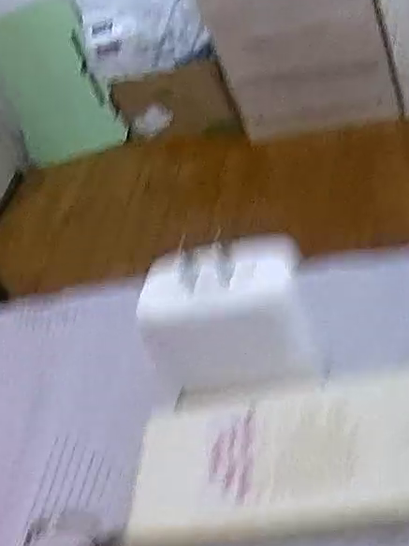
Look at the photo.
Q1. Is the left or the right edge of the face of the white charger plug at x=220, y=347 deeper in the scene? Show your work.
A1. Normal (right, down, forward): [-0.13, 0.54, -0.83]
Result: the left edge

